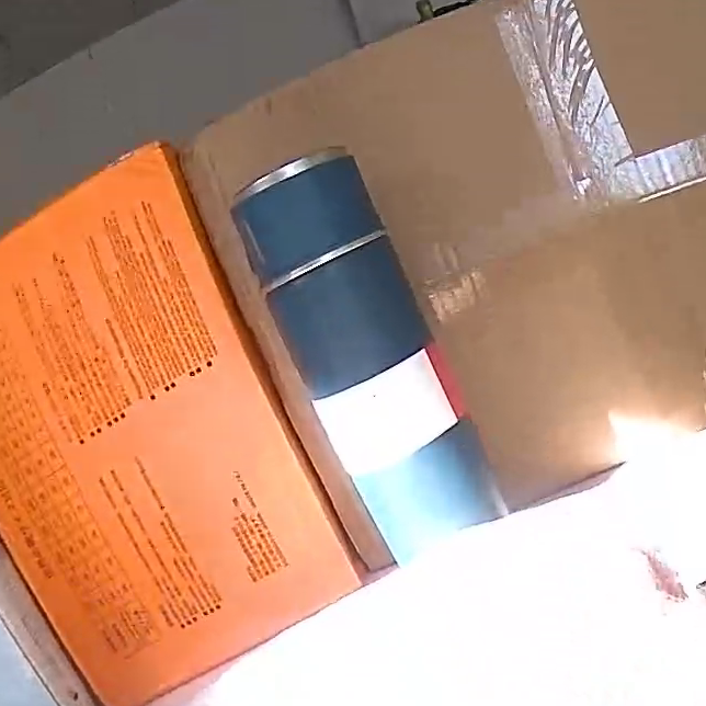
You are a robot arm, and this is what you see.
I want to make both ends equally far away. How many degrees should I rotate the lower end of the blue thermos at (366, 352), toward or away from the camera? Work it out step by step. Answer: Ends: lower (456, 539); upper (286, 163)
Axis, upper to lower (right, down, forward): [0.43, 0.90, 0.09]
Result: turn it toward the camera by 6 deg
